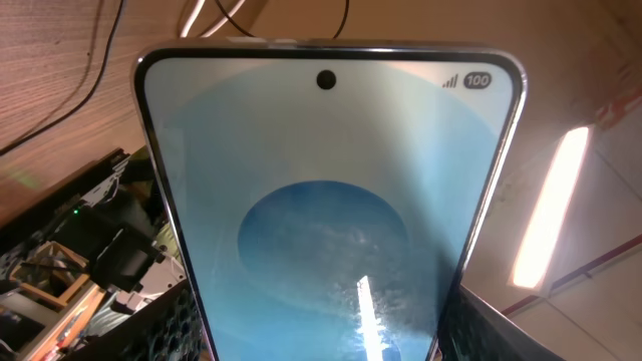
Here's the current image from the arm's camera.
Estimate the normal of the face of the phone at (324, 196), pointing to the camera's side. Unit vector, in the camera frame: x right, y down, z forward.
(-0.03, 0.46, -0.89)

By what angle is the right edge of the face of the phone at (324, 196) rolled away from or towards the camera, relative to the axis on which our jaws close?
1° towards

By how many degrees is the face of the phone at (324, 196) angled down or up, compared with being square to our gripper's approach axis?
2° down

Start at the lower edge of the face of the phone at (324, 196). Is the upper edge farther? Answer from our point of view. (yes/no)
no

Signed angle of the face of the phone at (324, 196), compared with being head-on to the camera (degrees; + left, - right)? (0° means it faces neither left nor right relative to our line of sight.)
1

